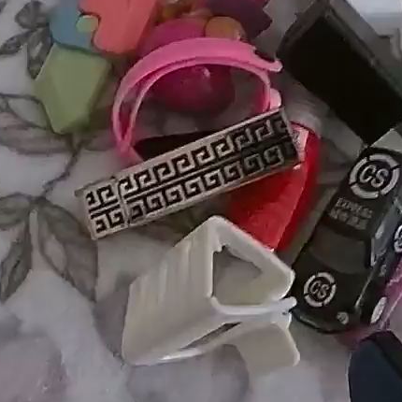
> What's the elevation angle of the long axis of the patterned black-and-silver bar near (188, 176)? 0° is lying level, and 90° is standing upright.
18°
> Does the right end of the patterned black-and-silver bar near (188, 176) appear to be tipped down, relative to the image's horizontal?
Nope
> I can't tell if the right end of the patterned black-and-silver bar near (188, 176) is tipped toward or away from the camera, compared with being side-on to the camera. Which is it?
Toward
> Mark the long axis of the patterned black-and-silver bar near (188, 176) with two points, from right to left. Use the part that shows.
(293, 134) and (82, 217)
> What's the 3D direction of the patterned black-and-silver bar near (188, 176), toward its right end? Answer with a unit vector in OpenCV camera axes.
[0.92, -0.35, -0.16]
